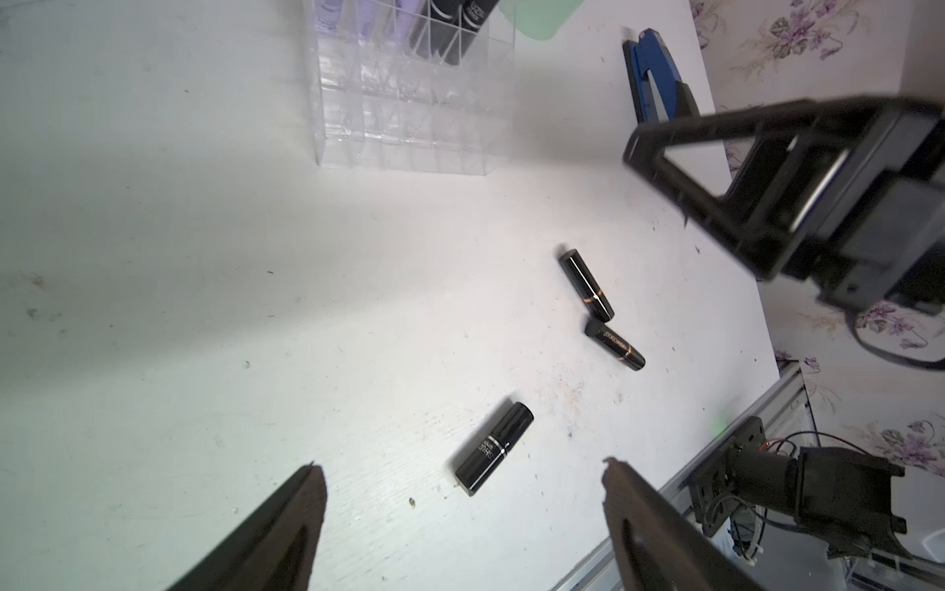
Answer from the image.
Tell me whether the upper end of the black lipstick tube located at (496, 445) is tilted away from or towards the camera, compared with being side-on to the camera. Away
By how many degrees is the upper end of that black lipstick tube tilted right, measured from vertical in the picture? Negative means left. 40
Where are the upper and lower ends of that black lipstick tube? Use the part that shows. (527, 407) and (462, 486)
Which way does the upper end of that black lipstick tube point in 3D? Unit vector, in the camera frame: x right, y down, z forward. x=0.68, y=-0.52, z=0.51
